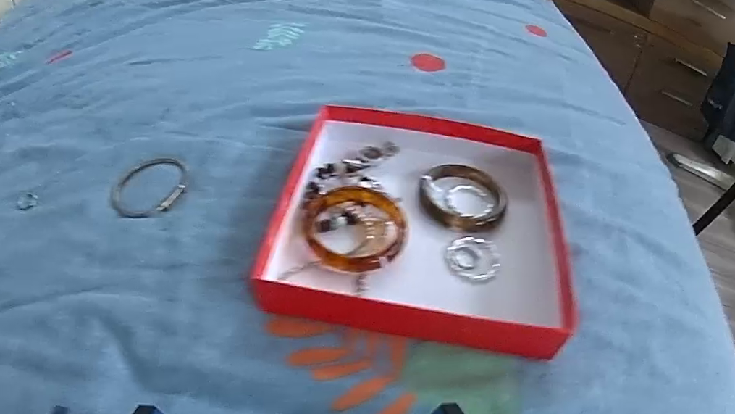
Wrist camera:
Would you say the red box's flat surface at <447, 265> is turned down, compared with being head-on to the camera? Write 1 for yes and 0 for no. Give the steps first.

Normal (right, down, forward): [0.04, -0.70, -0.71]
Result: 0

